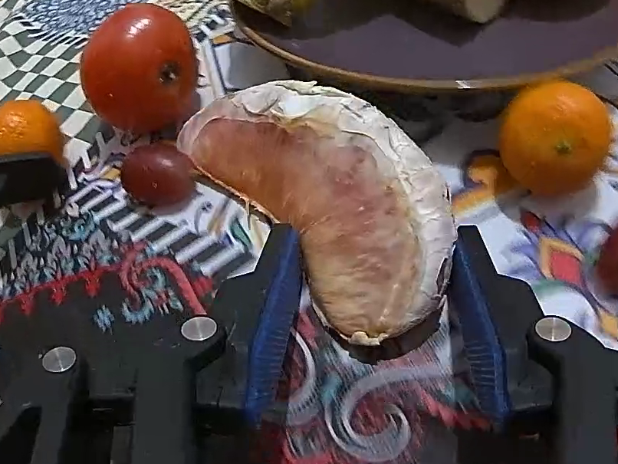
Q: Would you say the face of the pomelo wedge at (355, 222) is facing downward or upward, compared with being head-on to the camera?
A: up
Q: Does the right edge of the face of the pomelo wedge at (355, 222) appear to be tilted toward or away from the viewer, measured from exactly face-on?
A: toward
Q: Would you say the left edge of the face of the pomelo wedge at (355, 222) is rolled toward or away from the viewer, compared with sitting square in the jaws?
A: away
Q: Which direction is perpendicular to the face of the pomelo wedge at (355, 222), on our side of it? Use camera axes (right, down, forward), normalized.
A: x=-0.54, y=-0.18, z=-0.82
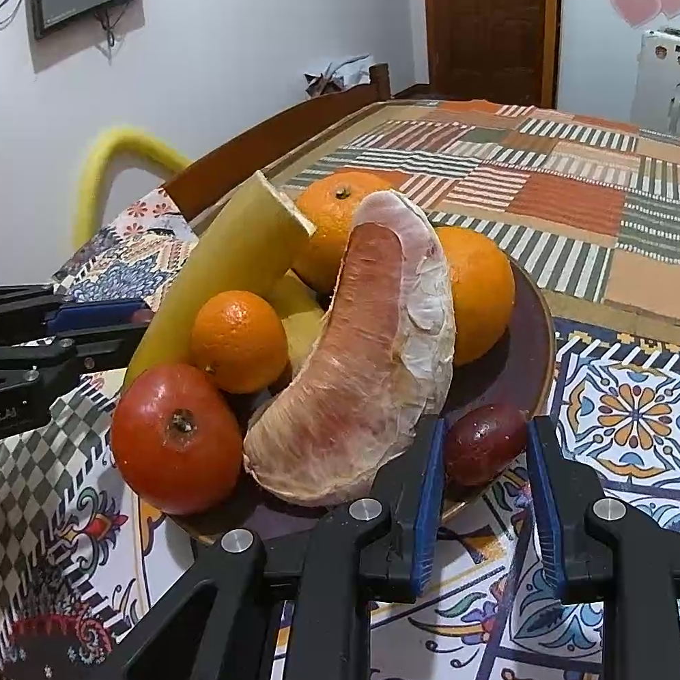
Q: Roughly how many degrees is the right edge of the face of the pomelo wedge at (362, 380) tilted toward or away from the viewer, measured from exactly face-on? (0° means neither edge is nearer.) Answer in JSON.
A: {"direction": "toward", "degrees": 25}
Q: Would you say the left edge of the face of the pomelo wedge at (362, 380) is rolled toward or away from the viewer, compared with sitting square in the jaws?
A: away
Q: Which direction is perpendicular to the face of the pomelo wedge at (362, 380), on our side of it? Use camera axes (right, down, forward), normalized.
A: x=-0.46, y=-0.15, z=-0.87
